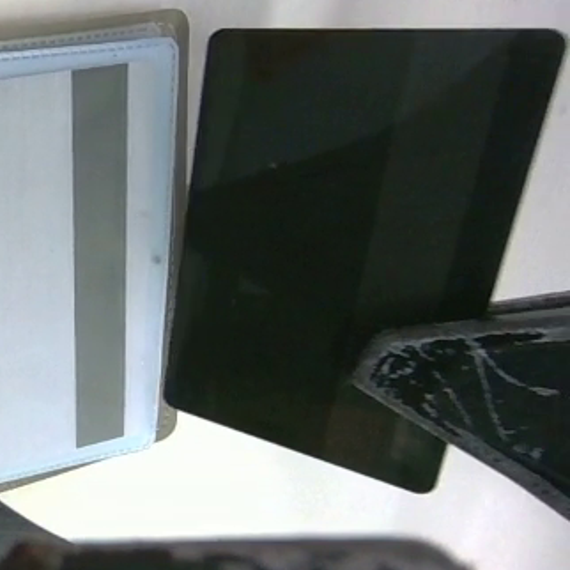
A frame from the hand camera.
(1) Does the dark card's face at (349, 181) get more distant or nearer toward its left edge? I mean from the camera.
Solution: More distant
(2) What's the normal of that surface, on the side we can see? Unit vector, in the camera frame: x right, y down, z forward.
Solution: (-0.31, 0.13, -0.94)
